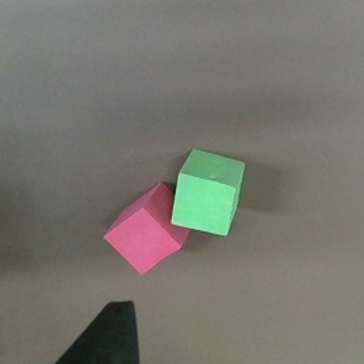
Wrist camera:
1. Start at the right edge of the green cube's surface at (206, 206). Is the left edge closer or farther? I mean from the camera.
farther
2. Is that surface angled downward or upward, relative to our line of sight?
downward
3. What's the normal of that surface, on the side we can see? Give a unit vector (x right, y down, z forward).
(-0.26, 0.43, -0.86)
